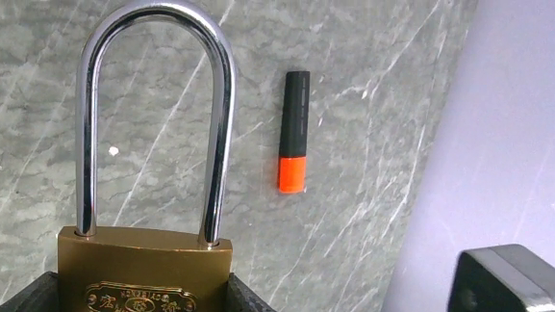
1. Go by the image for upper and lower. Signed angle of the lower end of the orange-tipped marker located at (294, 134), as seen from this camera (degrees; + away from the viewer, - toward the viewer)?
3
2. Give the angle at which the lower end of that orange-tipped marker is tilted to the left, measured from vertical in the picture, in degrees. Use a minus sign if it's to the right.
4
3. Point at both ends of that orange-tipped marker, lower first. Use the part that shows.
(290, 193) and (299, 71)
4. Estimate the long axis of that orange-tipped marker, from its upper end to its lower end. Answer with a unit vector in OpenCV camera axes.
(-0.04, 0.99, 0.11)
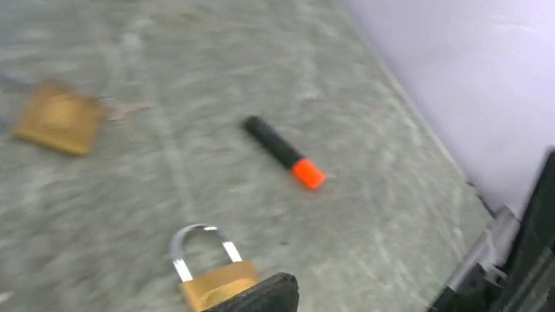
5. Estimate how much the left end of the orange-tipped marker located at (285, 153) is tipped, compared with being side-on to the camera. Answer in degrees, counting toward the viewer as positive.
-5
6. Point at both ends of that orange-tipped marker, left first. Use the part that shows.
(247, 118) and (320, 185)
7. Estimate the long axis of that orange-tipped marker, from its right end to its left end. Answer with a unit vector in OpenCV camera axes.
(-0.72, -0.68, 0.10)
